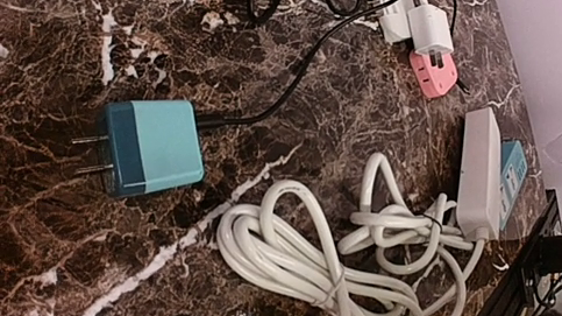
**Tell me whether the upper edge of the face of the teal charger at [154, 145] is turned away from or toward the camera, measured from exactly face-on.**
Away from the camera

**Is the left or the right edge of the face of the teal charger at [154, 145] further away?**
The right edge

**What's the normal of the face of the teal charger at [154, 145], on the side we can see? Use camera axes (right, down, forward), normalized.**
(0.65, -0.17, -0.74)

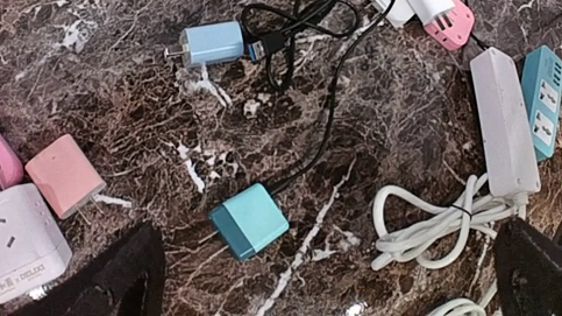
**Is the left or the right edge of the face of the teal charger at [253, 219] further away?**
The right edge

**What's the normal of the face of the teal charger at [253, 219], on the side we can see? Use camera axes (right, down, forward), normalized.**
(0.33, -0.23, -0.91)

